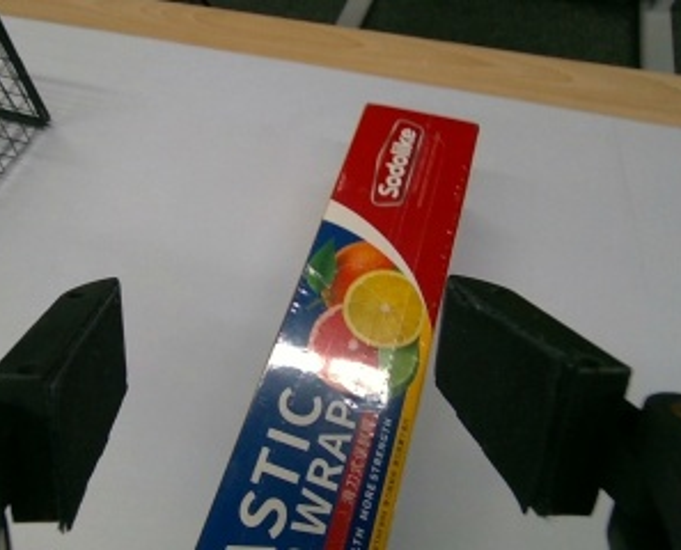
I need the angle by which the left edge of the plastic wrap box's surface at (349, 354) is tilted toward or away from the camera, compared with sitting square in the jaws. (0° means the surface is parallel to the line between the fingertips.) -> 5° away from the camera
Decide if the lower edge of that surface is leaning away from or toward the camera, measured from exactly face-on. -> Toward the camera
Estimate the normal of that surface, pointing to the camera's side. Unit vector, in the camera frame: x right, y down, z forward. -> (0.09, -0.50, -0.86)
